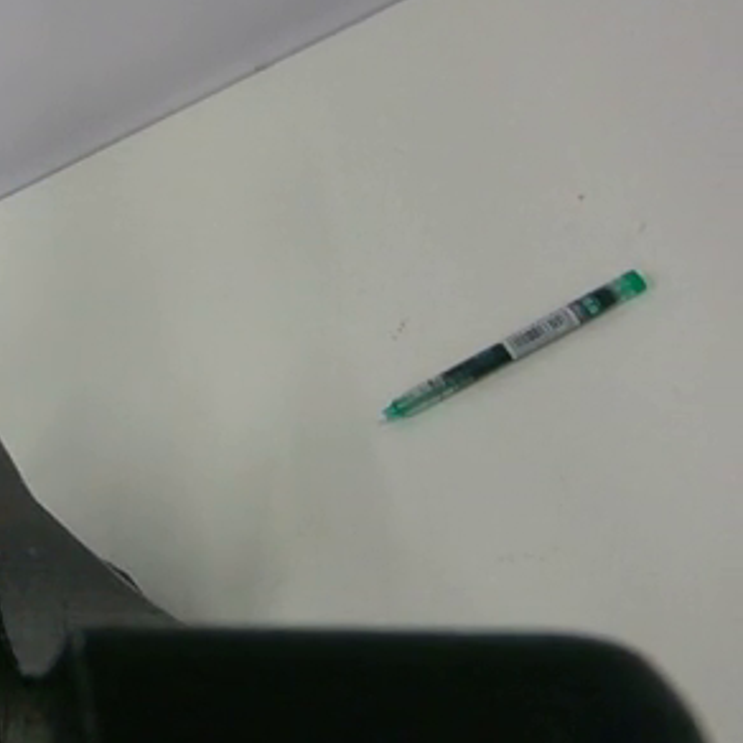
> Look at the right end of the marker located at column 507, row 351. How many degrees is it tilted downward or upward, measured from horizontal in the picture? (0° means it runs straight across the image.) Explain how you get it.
Ends: right column 644, row 277; left column 383, row 417
Result: 28 degrees up
